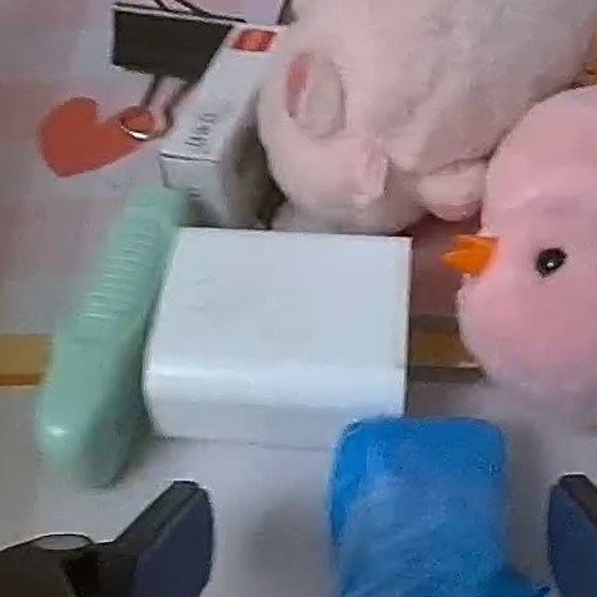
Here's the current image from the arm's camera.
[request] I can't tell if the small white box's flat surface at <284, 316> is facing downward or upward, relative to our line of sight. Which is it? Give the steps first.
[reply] Normal (right, down, forward): (-0.05, -0.58, -0.81)
Result: up
